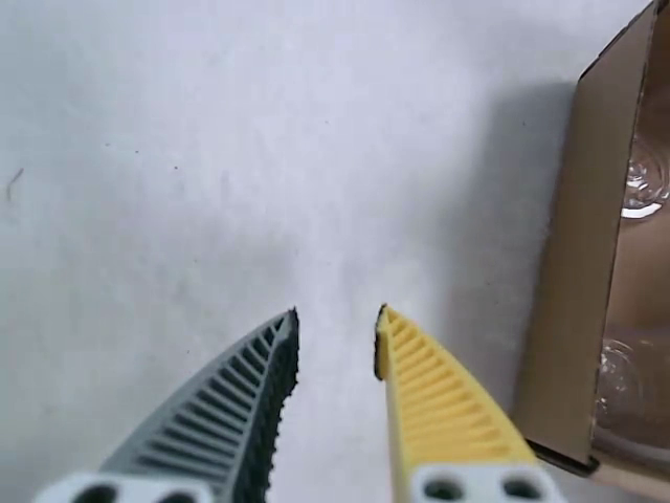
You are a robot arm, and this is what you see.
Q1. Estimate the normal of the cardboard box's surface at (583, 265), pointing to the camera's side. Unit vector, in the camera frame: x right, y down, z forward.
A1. x=-0.97, y=-0.26, z=0.03

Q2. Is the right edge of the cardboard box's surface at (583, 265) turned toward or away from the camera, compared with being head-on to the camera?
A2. toward the camera

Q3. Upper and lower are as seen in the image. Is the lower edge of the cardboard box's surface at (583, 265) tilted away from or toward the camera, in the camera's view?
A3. toward the camera

